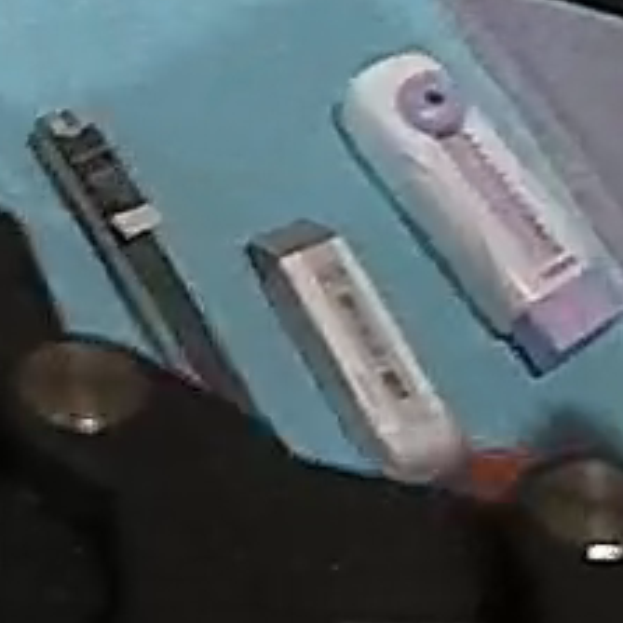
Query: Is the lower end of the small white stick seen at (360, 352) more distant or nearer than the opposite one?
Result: Nearer
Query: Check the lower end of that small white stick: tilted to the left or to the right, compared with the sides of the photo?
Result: To the right
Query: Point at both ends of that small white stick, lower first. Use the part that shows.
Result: (442, 480) and (277, 224)
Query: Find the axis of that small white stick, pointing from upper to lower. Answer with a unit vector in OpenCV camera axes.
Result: (0.53, 0.80, -0.29)
